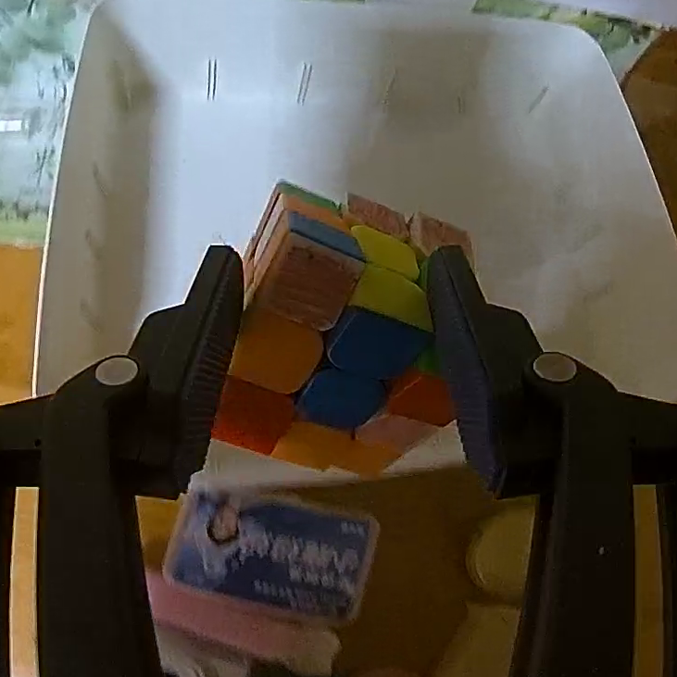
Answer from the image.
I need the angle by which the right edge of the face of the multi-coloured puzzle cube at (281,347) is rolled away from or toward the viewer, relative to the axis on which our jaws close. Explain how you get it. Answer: Normal (right, down, forward): (0.00, 0.54, -0.84)
Line between the fingertips: (1.00, 0.00, 0.03)
Result: 1° toward the viewer
